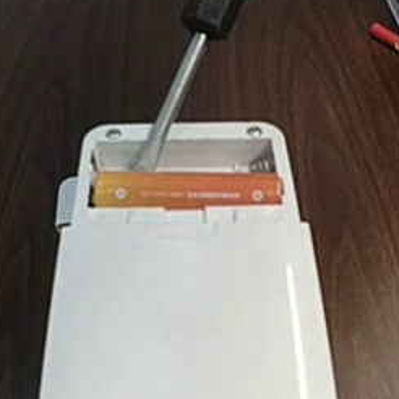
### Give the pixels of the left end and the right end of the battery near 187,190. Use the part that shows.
93,190 and 281,190

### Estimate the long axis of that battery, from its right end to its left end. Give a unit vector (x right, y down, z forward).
(-1.00, 0.00, -0.04)

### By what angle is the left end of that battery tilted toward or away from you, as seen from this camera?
1° toward

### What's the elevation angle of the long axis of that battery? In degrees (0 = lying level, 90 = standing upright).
7°

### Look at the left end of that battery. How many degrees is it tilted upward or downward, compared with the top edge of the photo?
0°

